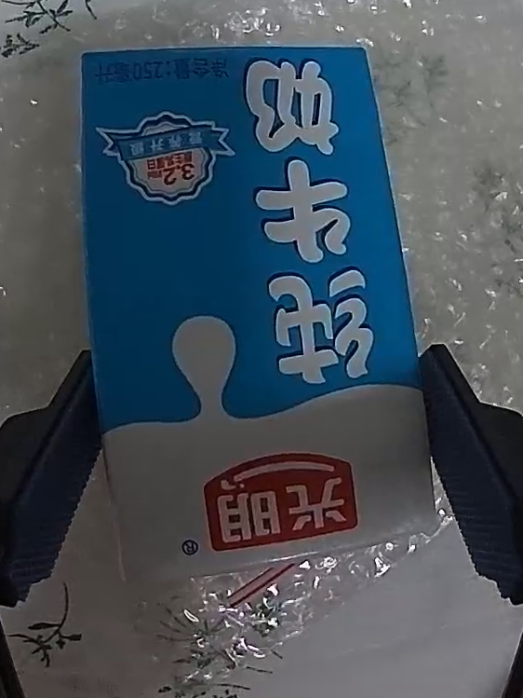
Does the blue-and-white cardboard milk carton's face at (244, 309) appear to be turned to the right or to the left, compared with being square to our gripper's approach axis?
Right.
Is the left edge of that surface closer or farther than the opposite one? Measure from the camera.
Closer.
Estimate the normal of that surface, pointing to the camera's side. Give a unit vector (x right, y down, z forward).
x=0.17, y=-0.02, z=-0.98
